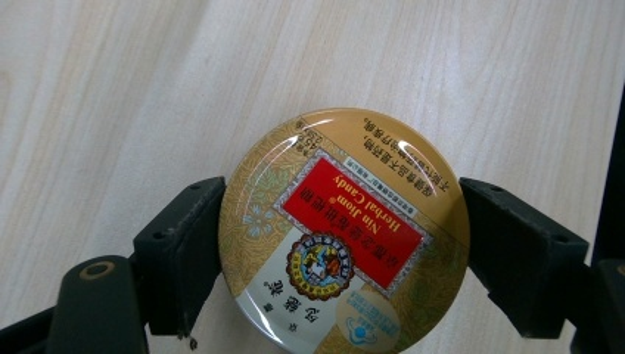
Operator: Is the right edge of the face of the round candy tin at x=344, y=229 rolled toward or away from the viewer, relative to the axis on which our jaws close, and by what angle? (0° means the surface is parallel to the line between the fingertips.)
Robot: 3° away
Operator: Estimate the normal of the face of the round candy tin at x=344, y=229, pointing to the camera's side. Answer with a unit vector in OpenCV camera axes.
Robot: x=0.05, y=-0.08, z=-1.00
